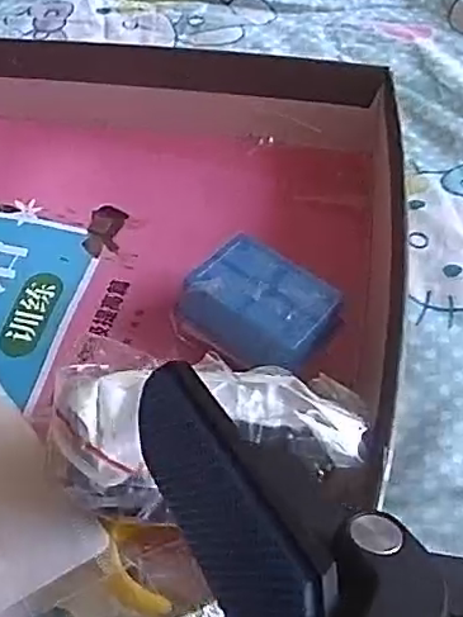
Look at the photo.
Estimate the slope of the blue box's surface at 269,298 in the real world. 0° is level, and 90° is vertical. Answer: 2 degrees
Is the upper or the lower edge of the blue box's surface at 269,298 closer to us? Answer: Lower
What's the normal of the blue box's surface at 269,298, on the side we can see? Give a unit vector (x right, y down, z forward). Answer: [0.08, -0.65, -0.76]
